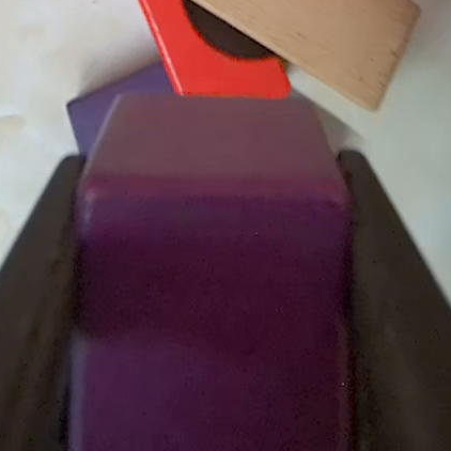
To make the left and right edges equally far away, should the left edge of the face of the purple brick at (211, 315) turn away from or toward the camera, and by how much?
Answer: Turn it toward the camera by 1 deg
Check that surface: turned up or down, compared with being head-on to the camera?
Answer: Down
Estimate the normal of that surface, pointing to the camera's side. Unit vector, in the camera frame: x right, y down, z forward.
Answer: (0.00, 0.46, -0.89)
